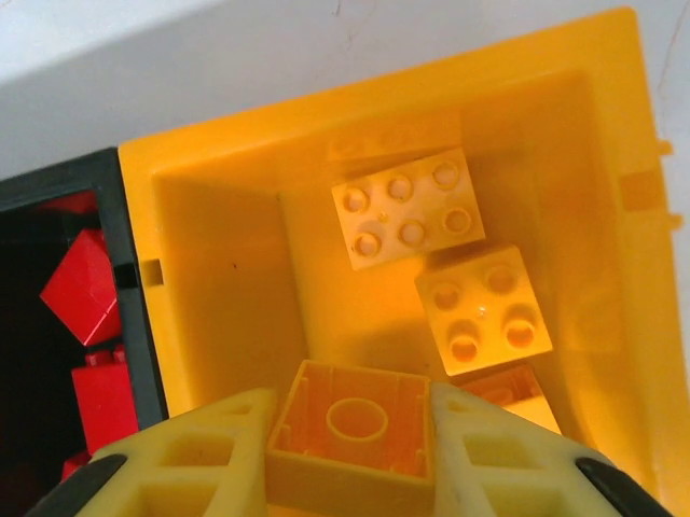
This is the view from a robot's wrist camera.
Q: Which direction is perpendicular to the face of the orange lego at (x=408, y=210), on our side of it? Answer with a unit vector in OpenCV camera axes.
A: [-0.28, 0.08, -0.96]
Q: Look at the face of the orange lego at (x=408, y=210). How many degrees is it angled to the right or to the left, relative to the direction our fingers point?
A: left by 17°
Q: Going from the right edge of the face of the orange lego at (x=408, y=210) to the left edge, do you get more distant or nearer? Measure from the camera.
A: more distant
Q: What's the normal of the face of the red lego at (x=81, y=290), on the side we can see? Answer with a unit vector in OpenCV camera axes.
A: [-0.25, 0.09, -0.96]
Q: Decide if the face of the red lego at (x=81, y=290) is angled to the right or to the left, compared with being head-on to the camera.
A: left
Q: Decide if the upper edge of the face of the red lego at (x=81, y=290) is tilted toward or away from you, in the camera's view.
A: toward
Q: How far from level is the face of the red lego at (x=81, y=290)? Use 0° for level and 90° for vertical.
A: 2°
